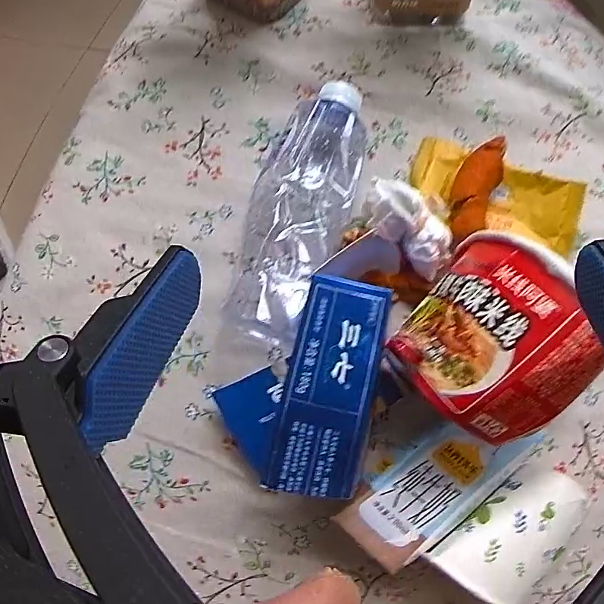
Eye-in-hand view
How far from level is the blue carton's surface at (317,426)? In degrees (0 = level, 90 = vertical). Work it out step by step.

Normal (right, down, forward): (-0.10, -0.08, -0.99)
Up: (-0.03, -0.25, -0.97)
Result: 11 deg

